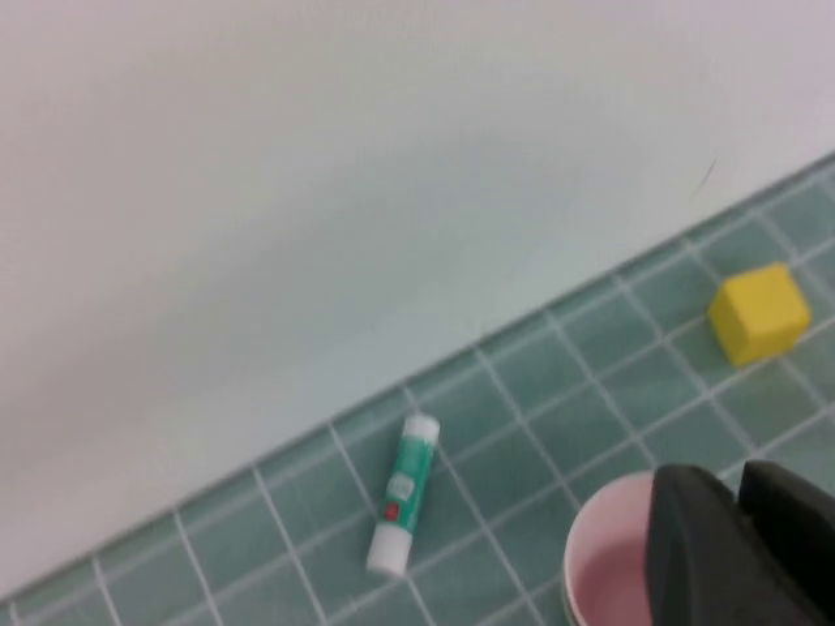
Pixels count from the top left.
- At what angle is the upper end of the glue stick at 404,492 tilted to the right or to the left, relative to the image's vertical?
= 14° right
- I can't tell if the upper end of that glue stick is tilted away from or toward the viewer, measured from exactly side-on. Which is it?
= away
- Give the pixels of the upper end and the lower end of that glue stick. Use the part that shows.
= 424,415 and 384,573
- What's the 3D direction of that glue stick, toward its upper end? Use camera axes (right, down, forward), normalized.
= [0.24, -0.84, 0.48]
